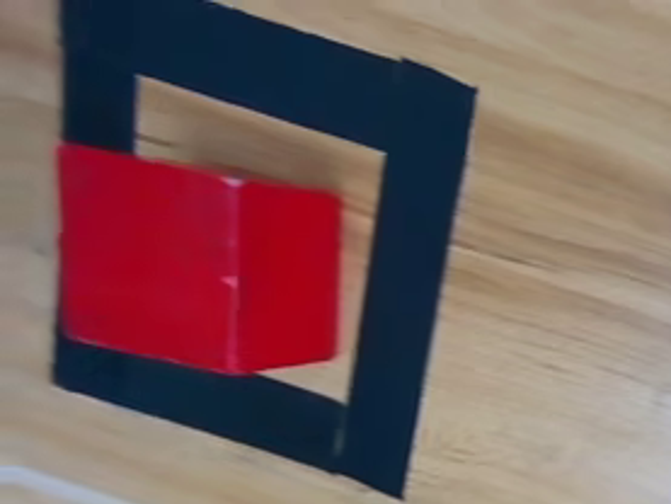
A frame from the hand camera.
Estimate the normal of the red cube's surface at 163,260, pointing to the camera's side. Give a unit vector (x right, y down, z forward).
(-0.48, 0.07, -0.88)
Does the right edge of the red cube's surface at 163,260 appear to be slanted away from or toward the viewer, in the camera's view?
Toward the viewer.
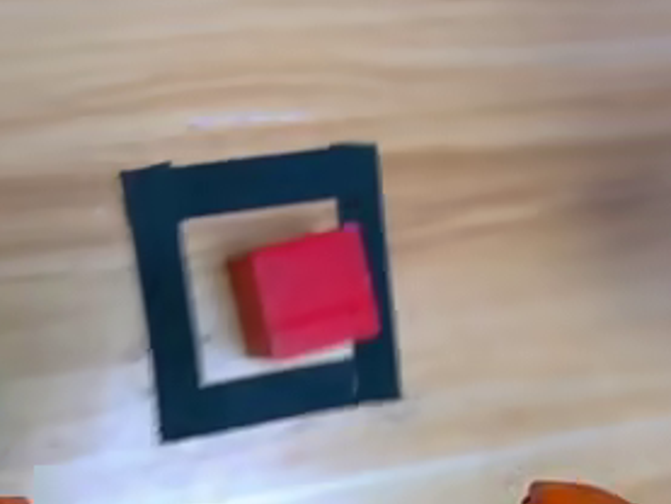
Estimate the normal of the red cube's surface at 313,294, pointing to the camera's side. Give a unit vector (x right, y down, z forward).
(0.45, -0.06, -0.89)
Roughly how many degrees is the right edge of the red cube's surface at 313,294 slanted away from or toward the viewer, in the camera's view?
Away from the viewer by 26°.
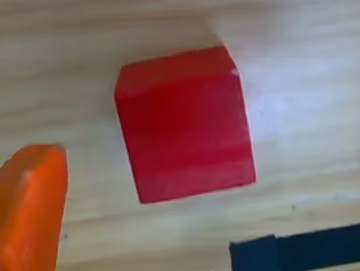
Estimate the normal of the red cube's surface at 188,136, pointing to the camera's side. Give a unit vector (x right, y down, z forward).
(0.03, 0.37, -0.93)
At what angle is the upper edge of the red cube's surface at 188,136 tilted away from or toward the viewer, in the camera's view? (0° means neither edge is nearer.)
Toward the viewer by 22°.
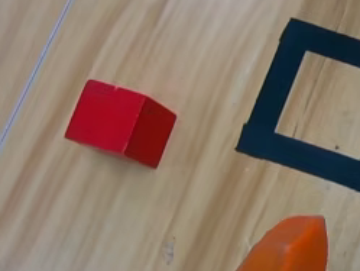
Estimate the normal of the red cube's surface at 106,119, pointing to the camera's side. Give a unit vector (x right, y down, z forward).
(-0.41, -0.26, -0.87)
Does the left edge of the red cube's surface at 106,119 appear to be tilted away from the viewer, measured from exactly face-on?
Yes.
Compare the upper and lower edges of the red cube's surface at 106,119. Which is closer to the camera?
The lower edge.
